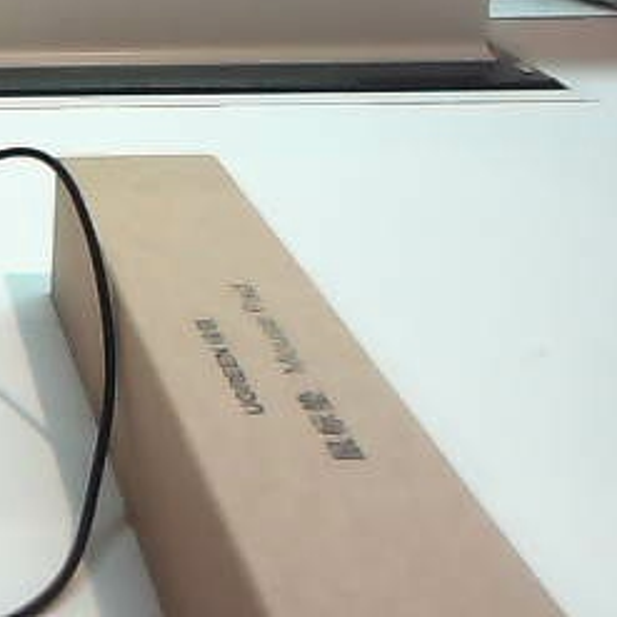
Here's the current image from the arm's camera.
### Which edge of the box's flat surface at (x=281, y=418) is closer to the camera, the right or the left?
Left

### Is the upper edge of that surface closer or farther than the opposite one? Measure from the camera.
Farther

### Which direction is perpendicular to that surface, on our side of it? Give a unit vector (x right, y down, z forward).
[0.12, -0.85, -0.51]

